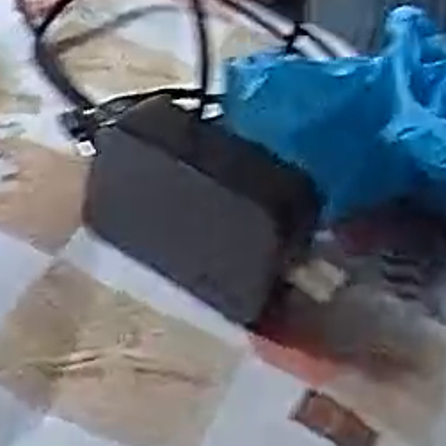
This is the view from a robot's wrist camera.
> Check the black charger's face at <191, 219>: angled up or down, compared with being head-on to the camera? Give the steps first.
Normal (right, down, forward): x=-0.41, y=0.25, z=-0.88
Result: Down
